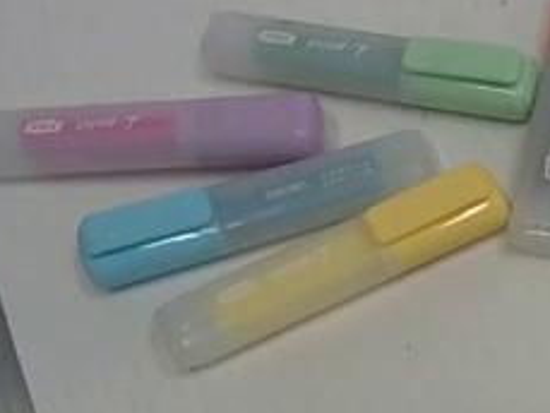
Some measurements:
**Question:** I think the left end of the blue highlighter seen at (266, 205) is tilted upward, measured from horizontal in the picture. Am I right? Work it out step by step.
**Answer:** Ends: left (84, 263); right (435, 152)
Result: No

